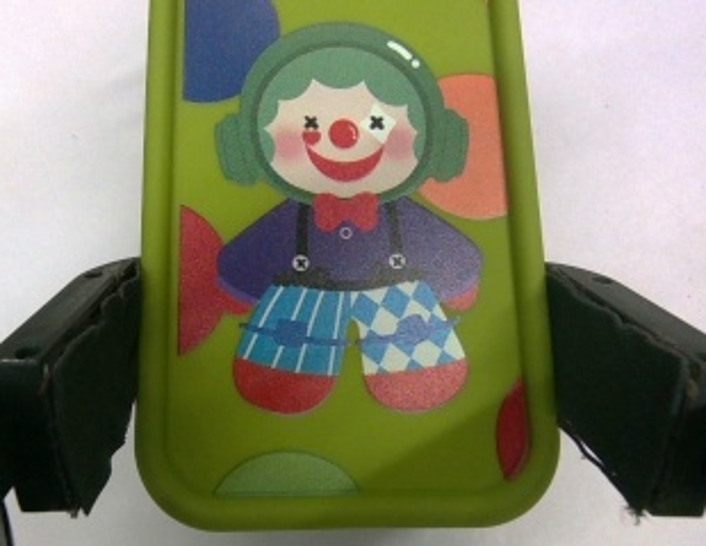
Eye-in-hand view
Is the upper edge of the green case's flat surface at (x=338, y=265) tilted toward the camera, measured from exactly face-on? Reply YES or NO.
NO
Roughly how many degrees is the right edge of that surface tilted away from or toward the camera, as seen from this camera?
Away from the camera by 6°
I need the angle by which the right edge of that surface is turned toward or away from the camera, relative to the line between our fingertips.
Away from the camera by 1°
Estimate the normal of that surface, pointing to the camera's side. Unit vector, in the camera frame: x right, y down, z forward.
x=0.14, y=-0.15, z=-0.98
